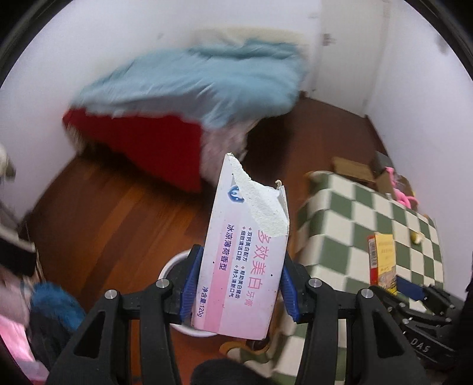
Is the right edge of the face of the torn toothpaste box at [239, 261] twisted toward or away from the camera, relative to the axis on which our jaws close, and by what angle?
toward by 7°

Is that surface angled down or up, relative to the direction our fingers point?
up

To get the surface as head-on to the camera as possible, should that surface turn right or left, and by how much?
turn it right by 6°

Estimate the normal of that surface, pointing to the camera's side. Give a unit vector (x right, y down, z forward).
(-0.13, -0.38, -0.92)

